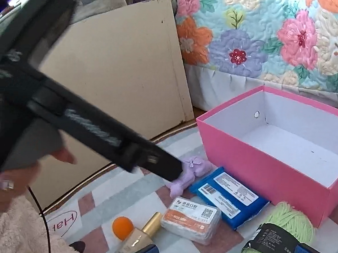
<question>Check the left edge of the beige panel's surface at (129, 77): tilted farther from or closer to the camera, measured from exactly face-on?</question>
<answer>closer</answer>
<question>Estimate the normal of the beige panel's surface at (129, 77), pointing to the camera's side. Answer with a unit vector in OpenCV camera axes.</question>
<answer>[0.42, 0.29, -0.86]</answer>
